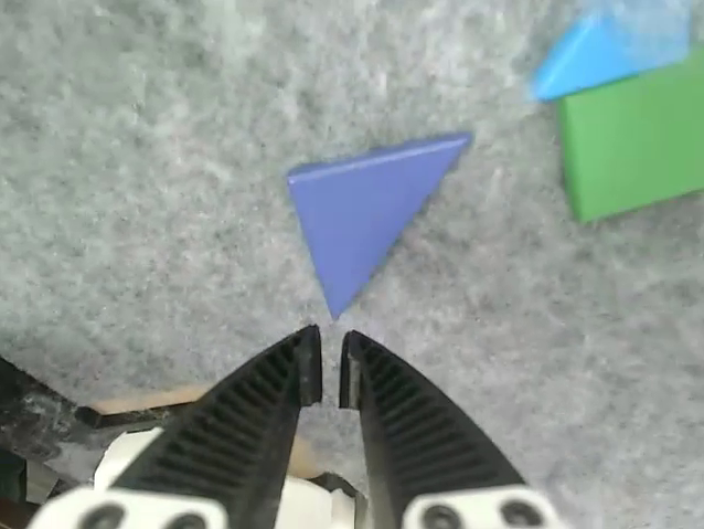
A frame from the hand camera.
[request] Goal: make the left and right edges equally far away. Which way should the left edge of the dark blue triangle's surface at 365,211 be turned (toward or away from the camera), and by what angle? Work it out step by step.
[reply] Normal (right, down, forward): x=0.08, y=0.53, z=-0.85
Result: turn it 7° away from the camera
